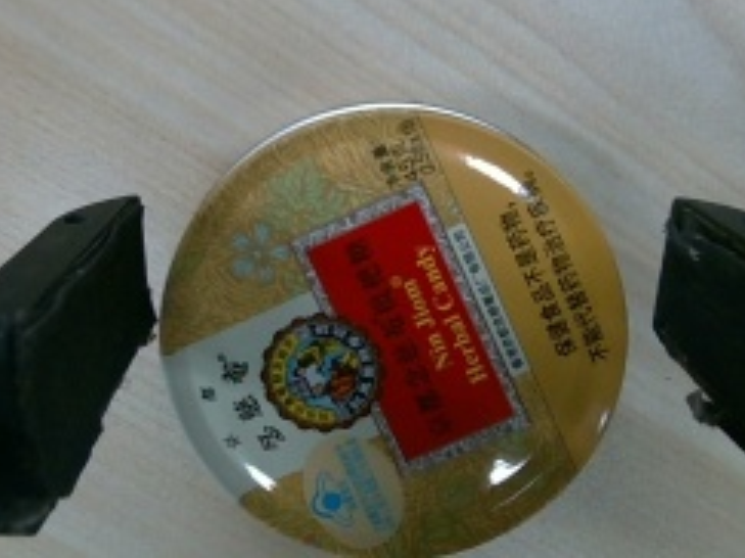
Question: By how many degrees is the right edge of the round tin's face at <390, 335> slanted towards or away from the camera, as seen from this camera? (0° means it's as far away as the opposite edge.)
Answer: 3° away from the camera

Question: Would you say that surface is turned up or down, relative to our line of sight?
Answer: Down

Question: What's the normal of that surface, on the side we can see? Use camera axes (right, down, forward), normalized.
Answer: [0.03, 0.23, -0.97]

